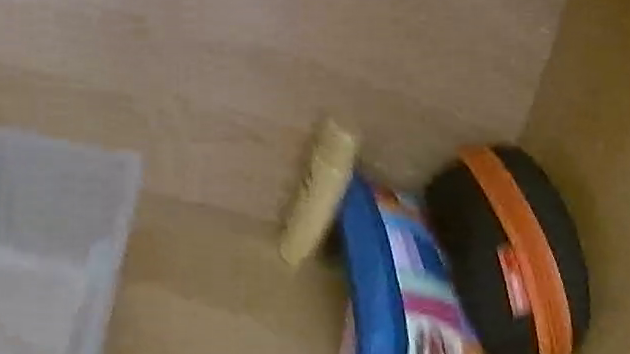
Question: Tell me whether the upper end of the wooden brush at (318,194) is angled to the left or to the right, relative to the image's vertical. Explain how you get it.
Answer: Ends: upper (344,123); lower (288,264)
Result: right

